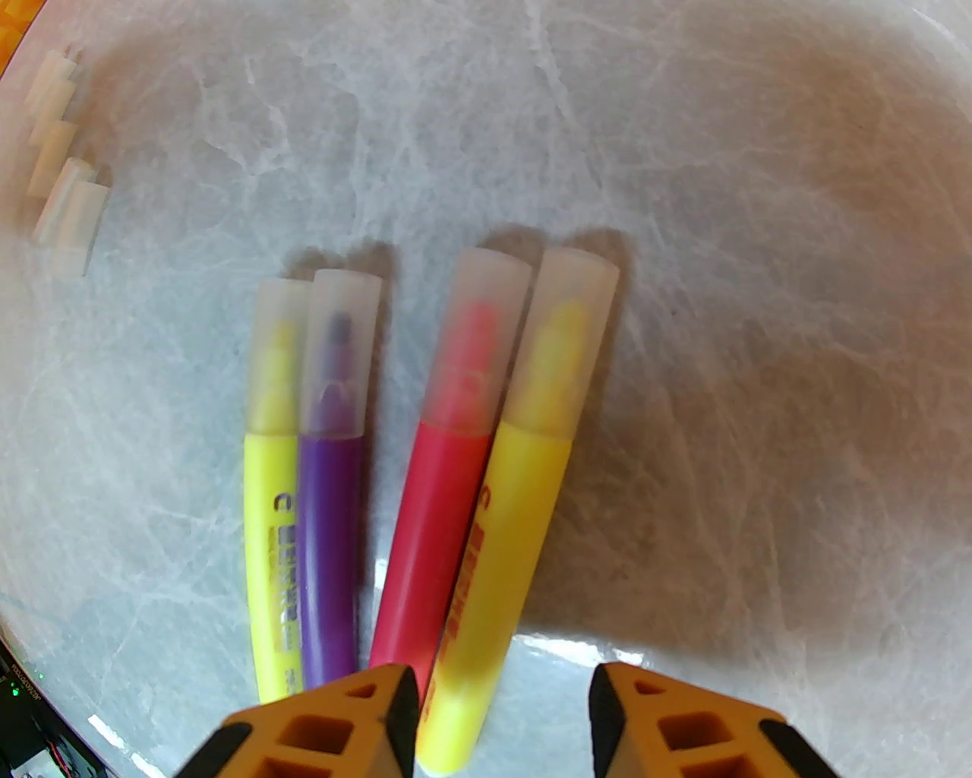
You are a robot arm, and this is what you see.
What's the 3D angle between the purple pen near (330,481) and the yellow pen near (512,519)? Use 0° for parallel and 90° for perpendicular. 9 degrees
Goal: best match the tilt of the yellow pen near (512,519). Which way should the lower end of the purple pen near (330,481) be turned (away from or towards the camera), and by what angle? 0 degrees
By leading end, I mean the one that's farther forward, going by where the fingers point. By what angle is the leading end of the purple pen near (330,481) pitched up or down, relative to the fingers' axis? 70 degrees up
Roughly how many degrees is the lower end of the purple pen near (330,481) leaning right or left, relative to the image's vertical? 2 degrees left
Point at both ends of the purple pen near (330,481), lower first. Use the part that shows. (334,690) and (347,270)
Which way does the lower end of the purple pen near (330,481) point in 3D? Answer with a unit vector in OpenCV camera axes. [-0.10, 0.99, 0.07]
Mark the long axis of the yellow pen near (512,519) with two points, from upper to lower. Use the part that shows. (582,251) and (434,776)
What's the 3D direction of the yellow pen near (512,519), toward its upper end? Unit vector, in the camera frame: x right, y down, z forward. [0.25, -0.97, -0.03]
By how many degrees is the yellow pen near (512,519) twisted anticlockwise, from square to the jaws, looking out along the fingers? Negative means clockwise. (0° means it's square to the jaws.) -16
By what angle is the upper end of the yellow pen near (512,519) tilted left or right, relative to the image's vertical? 16 degrees right
